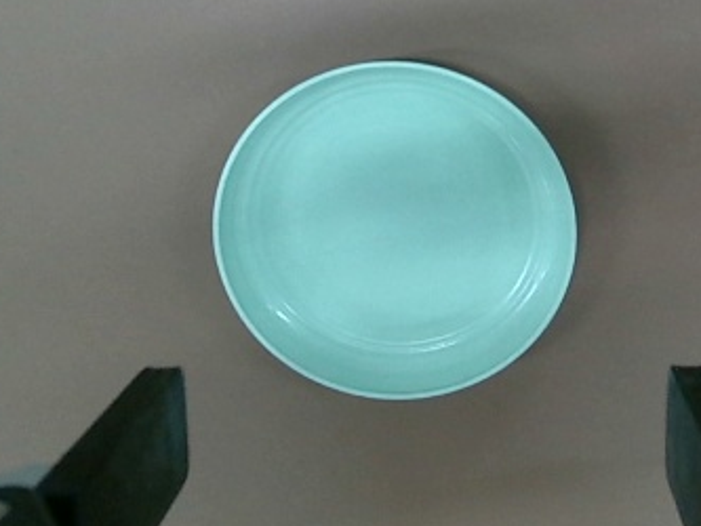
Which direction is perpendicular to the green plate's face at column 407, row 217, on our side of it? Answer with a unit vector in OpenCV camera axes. [-0.14, 0.41, -0.90]
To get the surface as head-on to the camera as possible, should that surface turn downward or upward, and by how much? Turn it up by 21°
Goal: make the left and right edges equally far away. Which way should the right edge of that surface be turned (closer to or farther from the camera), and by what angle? Turn it farther from the camera by 5°
